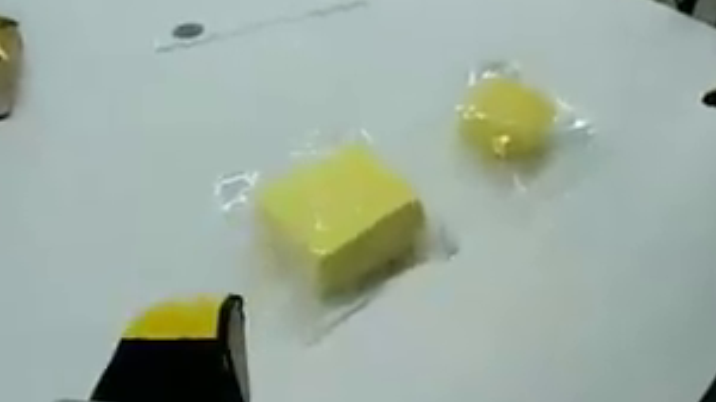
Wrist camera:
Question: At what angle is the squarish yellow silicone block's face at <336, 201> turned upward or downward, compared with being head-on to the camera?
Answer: 45 degrees up.

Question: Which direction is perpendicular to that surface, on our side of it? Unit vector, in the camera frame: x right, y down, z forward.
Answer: x=-0.02, y=-0.71, z=-0.71

